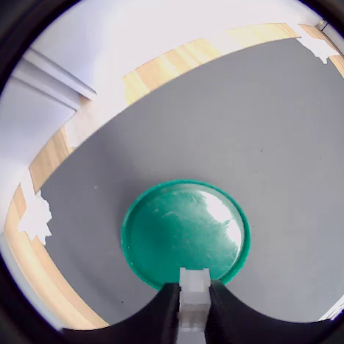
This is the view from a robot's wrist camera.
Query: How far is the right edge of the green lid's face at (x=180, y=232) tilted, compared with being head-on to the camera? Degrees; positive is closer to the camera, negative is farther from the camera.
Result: 3
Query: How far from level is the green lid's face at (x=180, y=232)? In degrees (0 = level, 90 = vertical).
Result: 0°
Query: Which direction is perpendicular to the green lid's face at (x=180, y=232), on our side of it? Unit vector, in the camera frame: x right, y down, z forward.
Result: [-0.10, -0.03, -0.99]
